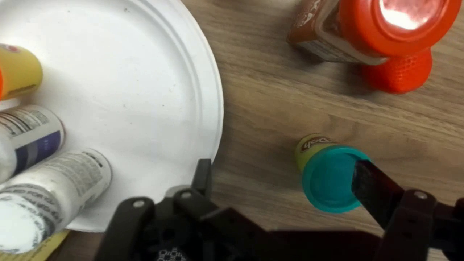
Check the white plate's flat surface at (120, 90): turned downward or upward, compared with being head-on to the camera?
downward
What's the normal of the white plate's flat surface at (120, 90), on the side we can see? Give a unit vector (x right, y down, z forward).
(0.00, 0.28, -0.96)
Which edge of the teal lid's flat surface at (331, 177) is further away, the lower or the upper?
the lower edge
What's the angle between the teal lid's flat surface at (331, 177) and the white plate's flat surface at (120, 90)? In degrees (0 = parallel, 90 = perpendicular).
5 degrees
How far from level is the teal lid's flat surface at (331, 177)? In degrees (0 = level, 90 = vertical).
5 degrees
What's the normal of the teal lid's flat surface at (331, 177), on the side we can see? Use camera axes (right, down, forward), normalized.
(0.00, 0.20, -0.98)
